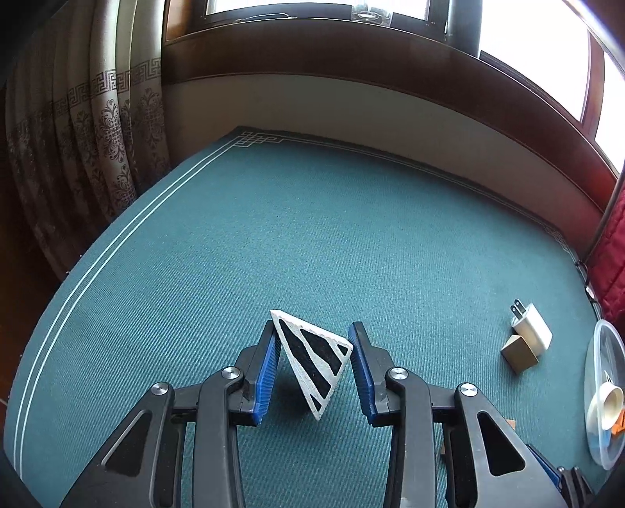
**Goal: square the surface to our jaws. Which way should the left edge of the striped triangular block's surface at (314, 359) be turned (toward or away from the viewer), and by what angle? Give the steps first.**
Normal (right, down, forward): [-0.21, -0.28, -0.94]
Line between the fingertips: [1.00, 0.01, 0.01]
Result: turn it 13 degrees toward the viewer

